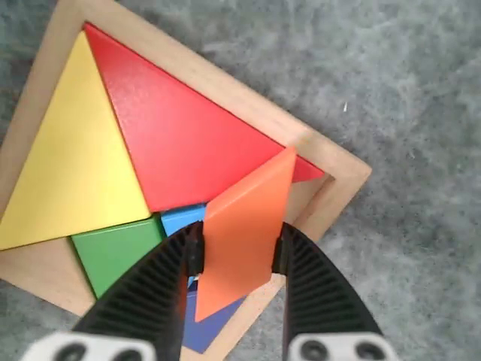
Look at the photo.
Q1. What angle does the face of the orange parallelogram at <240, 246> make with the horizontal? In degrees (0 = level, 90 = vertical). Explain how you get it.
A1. Normal (right, down, forward): (0.01, 0.43, -0.90)
Up: (0.03, 0.32, -0.95)
Result: 7 degrees

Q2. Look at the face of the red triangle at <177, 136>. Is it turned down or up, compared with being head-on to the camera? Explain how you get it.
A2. Normal (right, down, forward): (-0.03, 0.33, -0.94)
Result: Down

